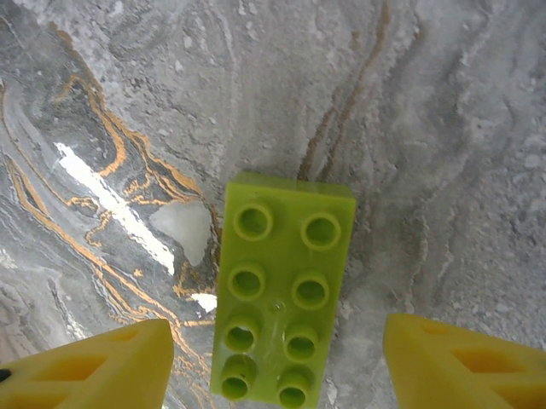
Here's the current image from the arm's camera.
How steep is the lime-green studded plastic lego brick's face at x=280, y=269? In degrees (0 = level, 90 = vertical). 1 deg.
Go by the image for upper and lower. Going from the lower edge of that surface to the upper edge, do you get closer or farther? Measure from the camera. Closer.
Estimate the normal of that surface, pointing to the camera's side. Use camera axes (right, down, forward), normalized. [-0.07, 0.25, -0.97]
